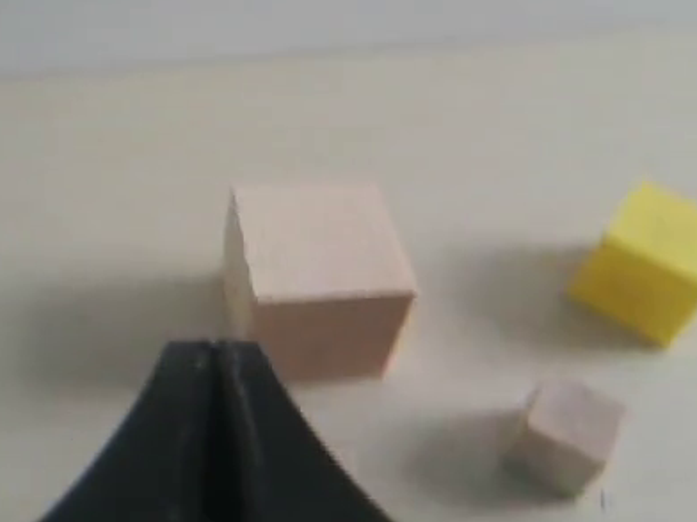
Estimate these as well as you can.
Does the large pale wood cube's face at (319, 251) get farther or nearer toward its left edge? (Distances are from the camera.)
nearer
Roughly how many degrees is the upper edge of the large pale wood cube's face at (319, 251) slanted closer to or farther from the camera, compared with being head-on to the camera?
farther from the camera by 45 deg
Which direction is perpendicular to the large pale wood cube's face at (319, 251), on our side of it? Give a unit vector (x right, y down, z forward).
[0.18, -0.69, -0.70]
